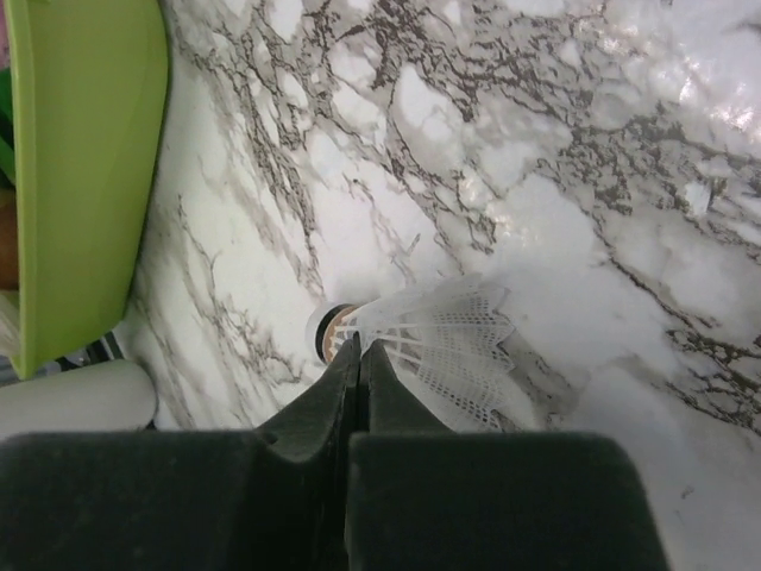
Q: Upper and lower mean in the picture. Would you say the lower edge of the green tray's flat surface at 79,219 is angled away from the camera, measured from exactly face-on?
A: yes
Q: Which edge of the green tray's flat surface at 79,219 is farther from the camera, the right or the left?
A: the right edge
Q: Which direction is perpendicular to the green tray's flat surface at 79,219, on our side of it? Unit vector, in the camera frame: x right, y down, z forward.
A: x=0.74, y=0.65, z=-0.15
